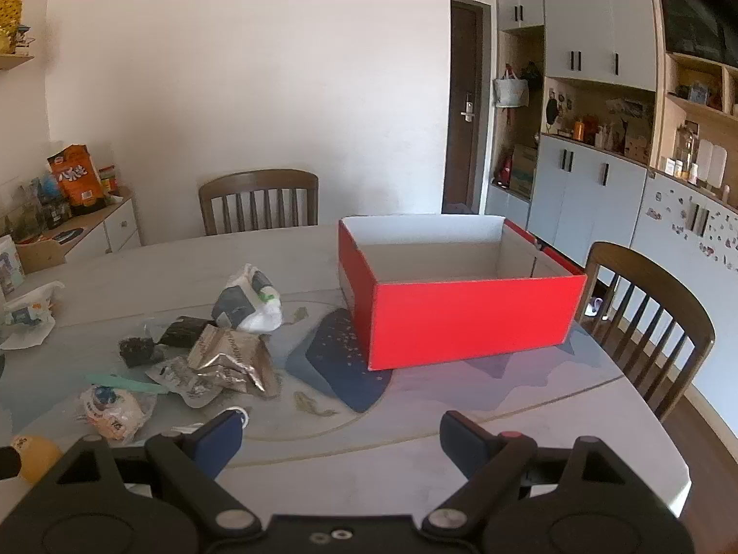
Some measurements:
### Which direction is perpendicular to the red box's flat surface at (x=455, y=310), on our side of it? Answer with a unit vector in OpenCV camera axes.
[0.21, 0.49, -0.84]

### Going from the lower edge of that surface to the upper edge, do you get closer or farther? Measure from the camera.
Closer

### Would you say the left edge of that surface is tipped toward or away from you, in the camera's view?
Toward

